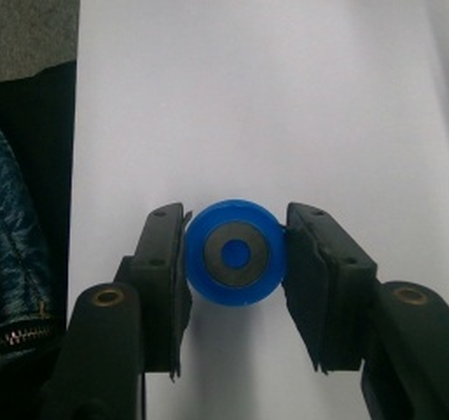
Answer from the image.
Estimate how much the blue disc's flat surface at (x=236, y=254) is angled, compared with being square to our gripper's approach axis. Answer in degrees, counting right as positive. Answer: 0
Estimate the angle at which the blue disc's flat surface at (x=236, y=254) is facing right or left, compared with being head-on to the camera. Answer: right by 5 degrees
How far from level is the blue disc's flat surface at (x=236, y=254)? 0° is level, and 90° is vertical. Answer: 13 degrees
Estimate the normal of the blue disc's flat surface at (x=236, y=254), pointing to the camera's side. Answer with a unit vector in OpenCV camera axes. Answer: x=0.06, y=-0.01, z=-1.00
